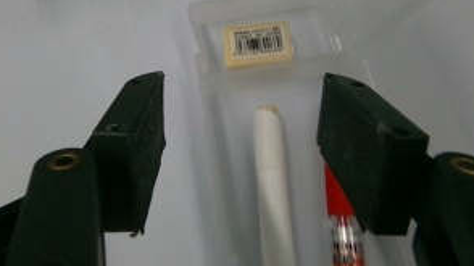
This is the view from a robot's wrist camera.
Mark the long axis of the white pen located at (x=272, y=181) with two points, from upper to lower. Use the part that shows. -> (x=266, y=106) and (x=279, y=265)
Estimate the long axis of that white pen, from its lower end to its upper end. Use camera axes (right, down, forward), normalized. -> [-0.05, -0.99, 0.12]
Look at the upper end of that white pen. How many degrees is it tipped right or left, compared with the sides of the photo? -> Left by 5 degrees.
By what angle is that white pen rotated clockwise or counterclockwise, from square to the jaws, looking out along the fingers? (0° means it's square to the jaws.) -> Counterclockwise by 2 degrees.
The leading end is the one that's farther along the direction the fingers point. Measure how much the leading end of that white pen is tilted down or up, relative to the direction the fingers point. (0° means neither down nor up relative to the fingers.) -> Up by 55 degrees.
